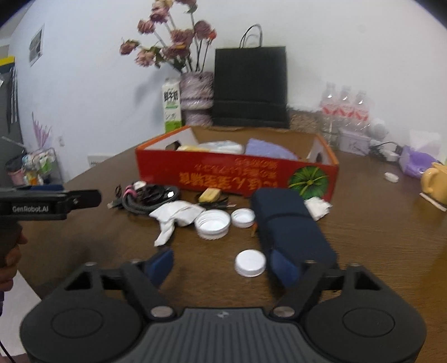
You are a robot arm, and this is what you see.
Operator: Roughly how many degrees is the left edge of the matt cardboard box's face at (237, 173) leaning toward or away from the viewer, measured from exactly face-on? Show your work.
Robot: Normal (right, down, forward): (-0.29, 0.45, -0.85)
Result: 15° away from the viewer.
